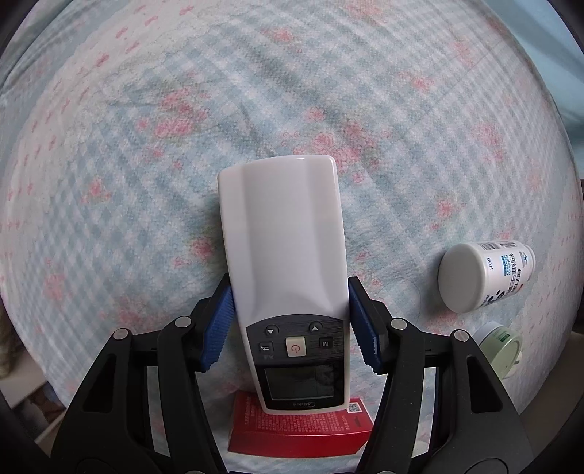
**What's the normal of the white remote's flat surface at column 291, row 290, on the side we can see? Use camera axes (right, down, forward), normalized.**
x=-0.03, y=0.11, z=-0.99

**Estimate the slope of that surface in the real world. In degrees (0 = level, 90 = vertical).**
5°

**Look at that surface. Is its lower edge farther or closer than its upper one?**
farther

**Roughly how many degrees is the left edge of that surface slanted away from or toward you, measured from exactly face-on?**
away by 2°

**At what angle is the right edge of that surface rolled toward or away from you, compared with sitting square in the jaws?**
toward by 2°

